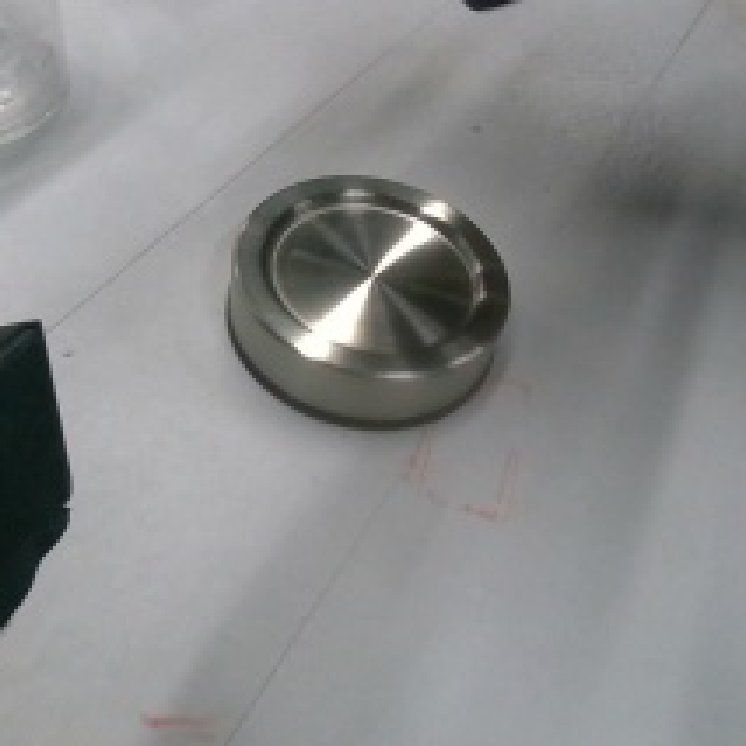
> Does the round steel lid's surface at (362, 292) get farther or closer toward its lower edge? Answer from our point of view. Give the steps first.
Normal (right, down, forward): [0.18, -0.60, -0.78]
Result: closer
